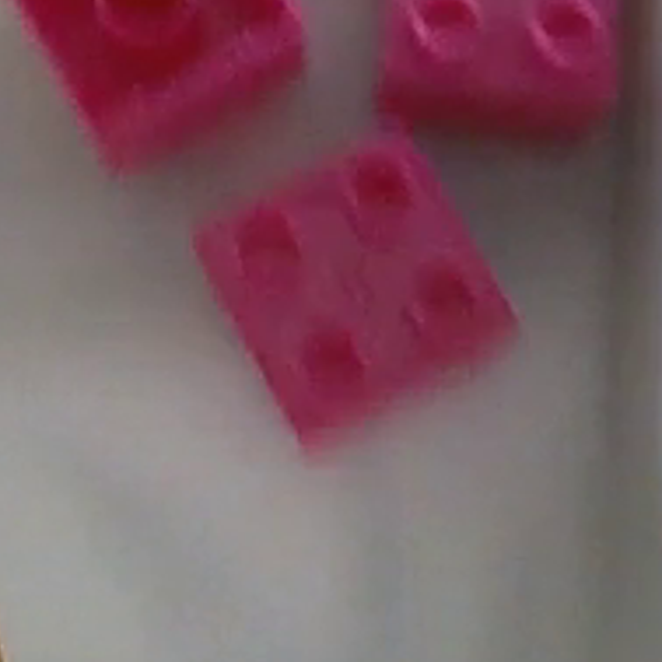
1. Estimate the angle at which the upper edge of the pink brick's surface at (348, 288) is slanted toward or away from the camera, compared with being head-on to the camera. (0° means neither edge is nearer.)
9 deg away from the camera
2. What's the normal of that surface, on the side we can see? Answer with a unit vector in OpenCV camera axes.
(0.02, -0.12, -0.99)
